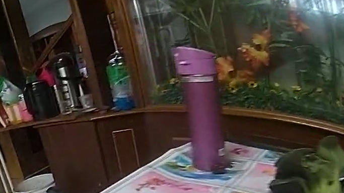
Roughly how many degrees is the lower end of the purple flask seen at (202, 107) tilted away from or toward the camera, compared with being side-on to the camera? 8 degrees away from the camera.
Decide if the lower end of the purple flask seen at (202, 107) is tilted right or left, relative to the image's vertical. Right.
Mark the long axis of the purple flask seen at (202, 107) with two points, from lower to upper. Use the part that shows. (209, 170) and (191, 46)
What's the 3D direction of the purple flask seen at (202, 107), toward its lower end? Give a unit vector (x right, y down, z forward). [0.13, 0.99, 0.09]
